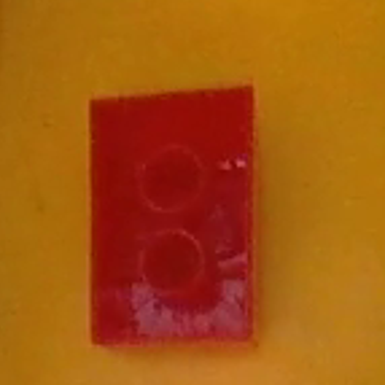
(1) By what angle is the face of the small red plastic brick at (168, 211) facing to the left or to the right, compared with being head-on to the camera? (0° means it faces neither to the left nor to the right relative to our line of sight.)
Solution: Left by 11 degrees.
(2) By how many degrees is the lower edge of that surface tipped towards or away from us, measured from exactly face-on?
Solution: Towards by 11 degrees.
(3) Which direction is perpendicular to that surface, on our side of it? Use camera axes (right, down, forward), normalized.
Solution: x=-0.16, y=-0.20, z=-0.97
